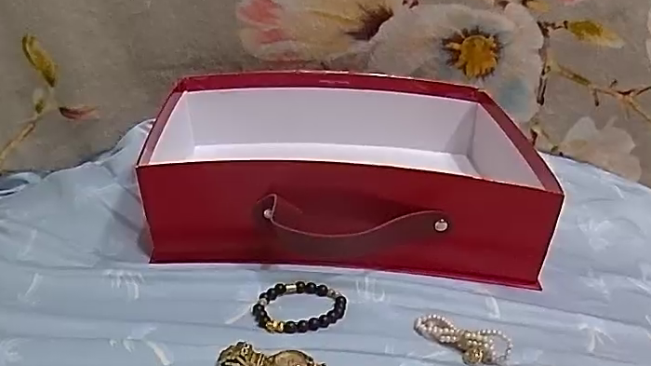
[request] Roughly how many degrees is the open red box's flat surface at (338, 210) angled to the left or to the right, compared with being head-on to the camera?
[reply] 3° to the right
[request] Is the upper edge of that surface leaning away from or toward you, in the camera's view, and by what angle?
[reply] 29° toward me
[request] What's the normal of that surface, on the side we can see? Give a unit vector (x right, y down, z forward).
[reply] (0.03, 0.44, -0.90)
